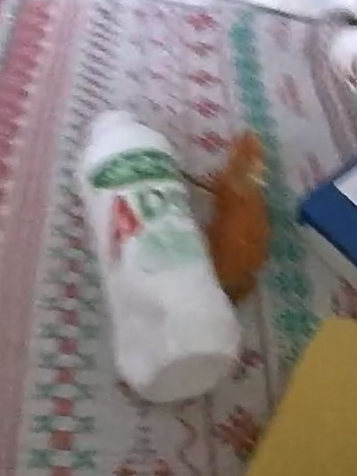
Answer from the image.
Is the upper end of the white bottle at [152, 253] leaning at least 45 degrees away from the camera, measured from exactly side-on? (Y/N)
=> N
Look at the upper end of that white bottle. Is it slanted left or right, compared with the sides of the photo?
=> left
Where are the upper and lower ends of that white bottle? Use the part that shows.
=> [111, 111] and [193, 397]
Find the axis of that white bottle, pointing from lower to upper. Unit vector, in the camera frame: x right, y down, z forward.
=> (-0.25, -0.79, 0.56)
